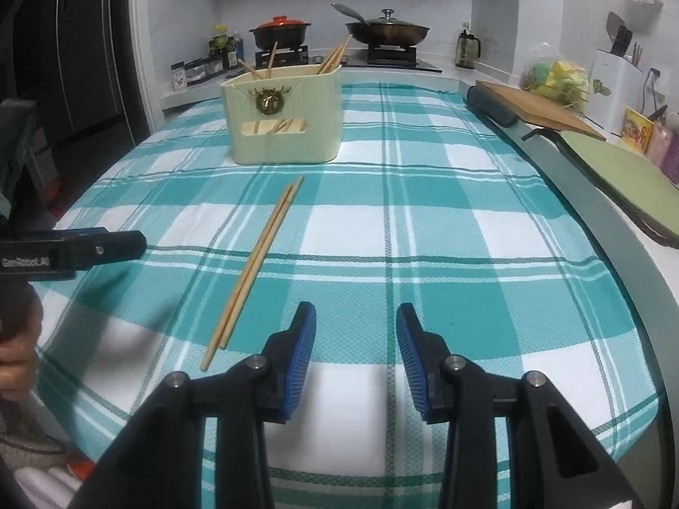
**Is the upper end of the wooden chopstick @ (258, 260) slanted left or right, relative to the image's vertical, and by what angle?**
right by 25 degrees

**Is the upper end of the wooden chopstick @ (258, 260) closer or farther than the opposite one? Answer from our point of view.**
farther

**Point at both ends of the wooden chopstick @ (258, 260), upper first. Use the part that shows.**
(302, 175) and (221, 347)

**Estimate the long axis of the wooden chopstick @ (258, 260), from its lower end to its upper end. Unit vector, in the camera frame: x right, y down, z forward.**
[0.16, -0.71, 0.68]

